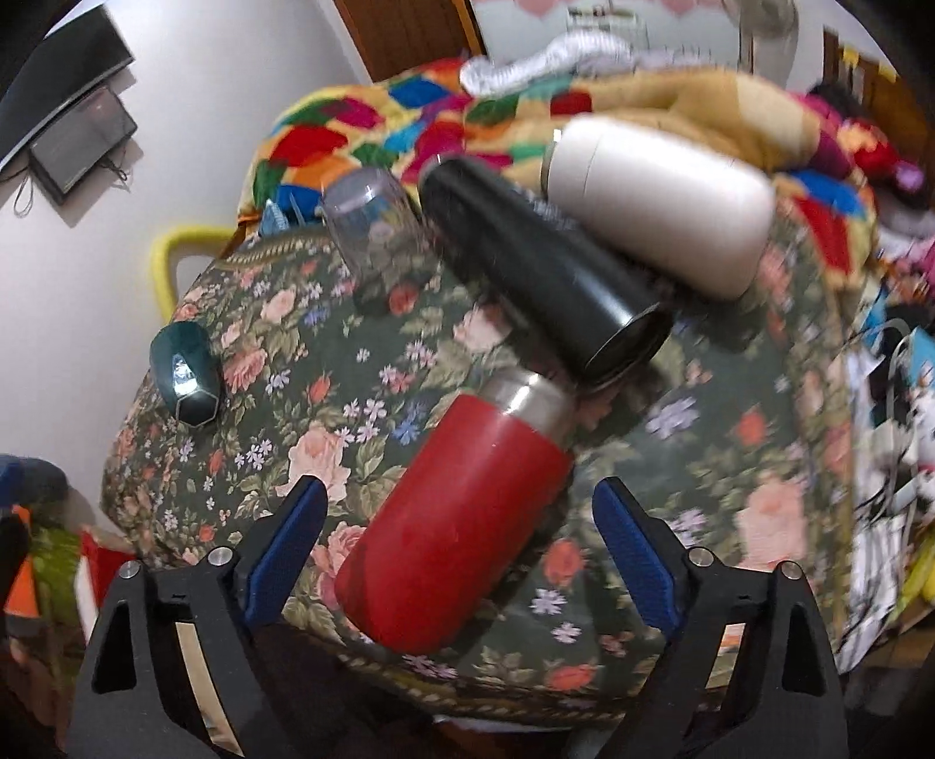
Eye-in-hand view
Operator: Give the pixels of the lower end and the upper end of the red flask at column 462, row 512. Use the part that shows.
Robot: column 376, row 641 and column 541, row 376
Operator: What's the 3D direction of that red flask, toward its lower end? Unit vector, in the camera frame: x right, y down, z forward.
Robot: x=-0.51, y=0.82, z=-0.25
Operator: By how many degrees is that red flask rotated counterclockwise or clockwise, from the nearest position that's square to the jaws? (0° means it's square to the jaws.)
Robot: Clockwise by 35 degrees.
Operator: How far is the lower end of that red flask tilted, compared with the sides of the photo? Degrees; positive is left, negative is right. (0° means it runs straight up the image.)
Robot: 32
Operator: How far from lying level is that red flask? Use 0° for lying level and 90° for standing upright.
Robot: 0 degrees.
